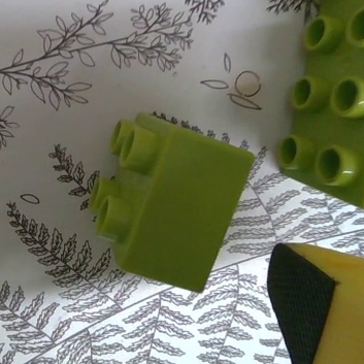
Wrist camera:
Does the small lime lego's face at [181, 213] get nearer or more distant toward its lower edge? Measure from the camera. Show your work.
Normal (right, down, forward): [0.28, 0.26, -0.92]
Result: More distant.
